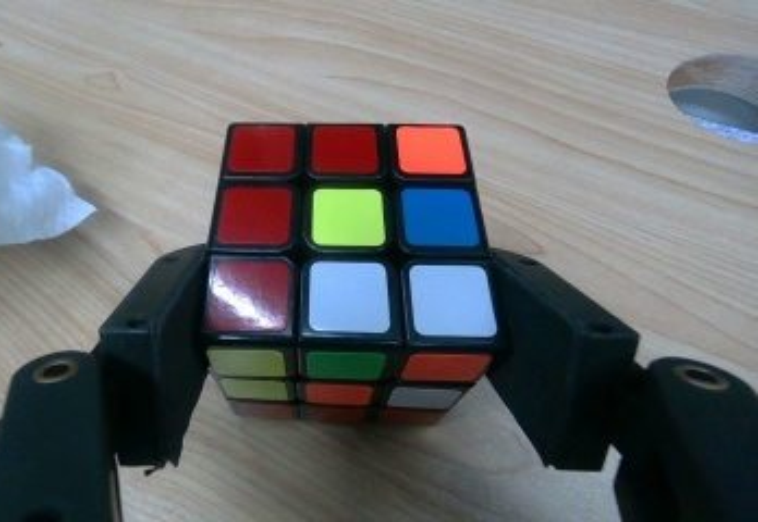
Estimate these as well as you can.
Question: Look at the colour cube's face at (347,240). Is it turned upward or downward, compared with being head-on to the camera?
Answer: Up.

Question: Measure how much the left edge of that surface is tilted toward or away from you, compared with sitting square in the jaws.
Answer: 4 degrees away.

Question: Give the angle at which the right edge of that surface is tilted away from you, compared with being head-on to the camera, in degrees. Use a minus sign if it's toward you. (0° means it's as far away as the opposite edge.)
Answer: 3

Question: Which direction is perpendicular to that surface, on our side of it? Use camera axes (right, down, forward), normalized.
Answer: [0.10, -0.49, -0.87]

